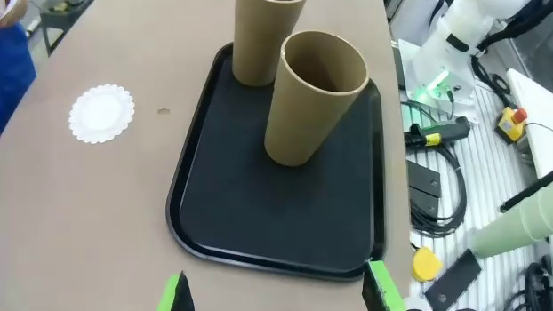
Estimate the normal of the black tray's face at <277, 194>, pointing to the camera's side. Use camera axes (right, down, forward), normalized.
(0.19, -0.50, -0.84)
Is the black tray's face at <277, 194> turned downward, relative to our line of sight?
No
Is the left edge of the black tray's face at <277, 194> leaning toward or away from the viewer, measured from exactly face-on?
Toward
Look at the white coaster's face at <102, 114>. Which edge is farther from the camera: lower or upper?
Upper
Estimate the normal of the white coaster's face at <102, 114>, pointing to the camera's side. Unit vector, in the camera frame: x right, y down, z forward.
(0.20, -0.49, -0.85)
